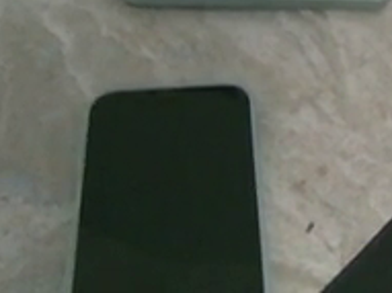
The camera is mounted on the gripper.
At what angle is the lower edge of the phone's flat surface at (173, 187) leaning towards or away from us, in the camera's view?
towards us by 30 deg
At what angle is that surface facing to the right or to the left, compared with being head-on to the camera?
to the right by 6 deg
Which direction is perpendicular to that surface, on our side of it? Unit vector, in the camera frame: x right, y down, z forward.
[0.11, -0.53, -0.84]
